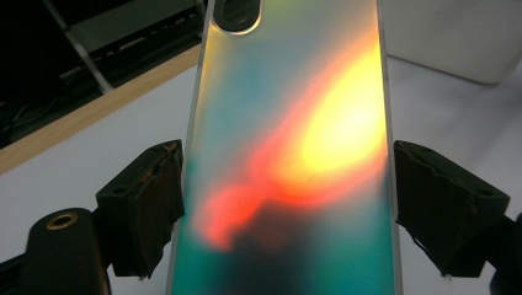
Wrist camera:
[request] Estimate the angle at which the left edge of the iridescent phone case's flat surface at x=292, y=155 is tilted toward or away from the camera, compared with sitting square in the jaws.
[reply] 9° away
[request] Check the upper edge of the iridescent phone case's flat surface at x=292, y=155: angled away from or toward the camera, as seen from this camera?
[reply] away
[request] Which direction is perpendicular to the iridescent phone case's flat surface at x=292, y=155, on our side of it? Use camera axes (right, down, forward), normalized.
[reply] x=-0.15, y=-0.21, z=-0.97
